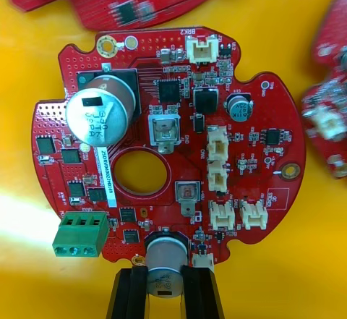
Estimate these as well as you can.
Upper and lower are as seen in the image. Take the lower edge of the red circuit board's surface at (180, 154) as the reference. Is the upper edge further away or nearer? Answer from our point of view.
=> Nearer.
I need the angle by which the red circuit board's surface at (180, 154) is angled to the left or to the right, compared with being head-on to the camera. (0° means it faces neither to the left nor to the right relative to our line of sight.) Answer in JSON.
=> {"direction": "right", "degrees": 3}
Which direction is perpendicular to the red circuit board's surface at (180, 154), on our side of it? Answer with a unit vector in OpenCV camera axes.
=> (0.03, 0.42, -0.91)
